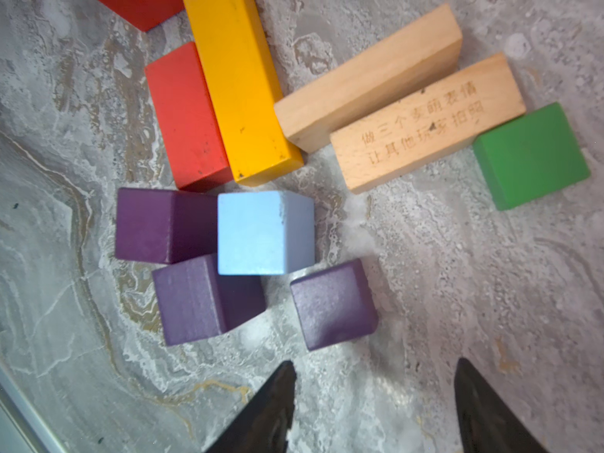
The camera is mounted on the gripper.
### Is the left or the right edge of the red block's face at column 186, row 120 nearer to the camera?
right

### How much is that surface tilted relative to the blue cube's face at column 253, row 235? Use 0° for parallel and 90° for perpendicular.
0 degrees

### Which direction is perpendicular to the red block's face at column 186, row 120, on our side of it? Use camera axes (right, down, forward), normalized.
(-0.42, 0.00, -0.91)

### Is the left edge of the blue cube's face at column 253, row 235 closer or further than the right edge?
further

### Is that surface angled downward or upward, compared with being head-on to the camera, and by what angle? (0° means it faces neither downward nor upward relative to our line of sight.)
down by 2 degrees

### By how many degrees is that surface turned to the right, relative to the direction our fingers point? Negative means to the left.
-11

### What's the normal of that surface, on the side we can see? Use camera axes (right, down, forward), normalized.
(-0.42, -0.01, -0.91)

